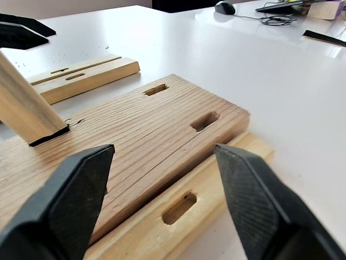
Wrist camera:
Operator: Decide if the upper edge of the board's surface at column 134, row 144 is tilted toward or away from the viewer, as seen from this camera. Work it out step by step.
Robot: Normal (right, down, forward): [0.00, -0.72, -0.69]
Result: away
